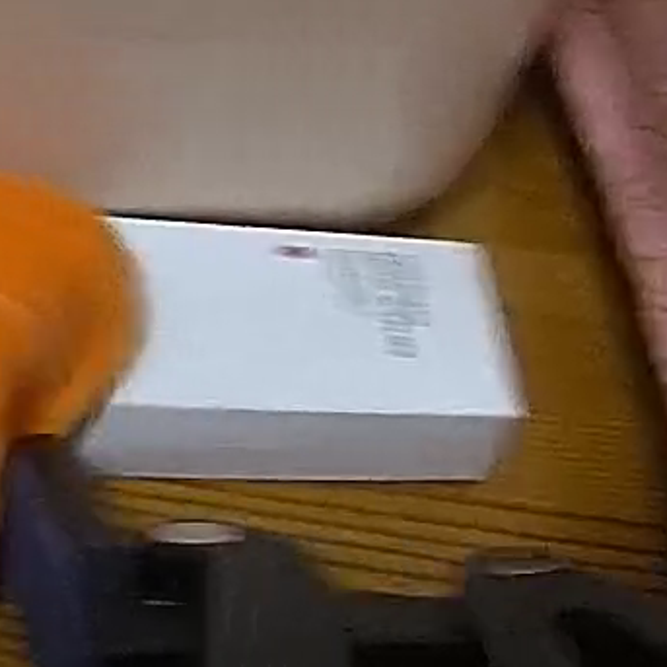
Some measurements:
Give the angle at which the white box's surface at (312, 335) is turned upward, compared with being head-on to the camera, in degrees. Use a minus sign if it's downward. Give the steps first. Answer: Normal (right, down, forward): [0.27, -0.59, -0.76]
Result: 37
